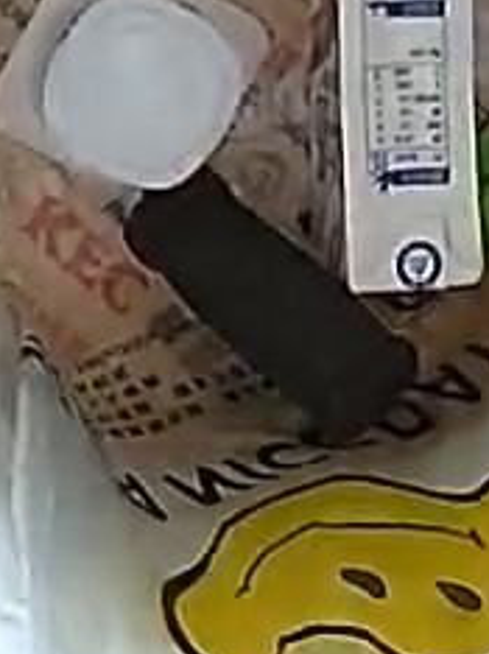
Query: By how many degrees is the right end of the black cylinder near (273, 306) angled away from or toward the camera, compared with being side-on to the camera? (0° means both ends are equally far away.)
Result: 7° toward.
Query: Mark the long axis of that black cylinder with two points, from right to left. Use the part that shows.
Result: (401, 423) and (146, 187)
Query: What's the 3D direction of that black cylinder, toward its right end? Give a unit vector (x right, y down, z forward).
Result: (0.72, 0.68, -0.12)
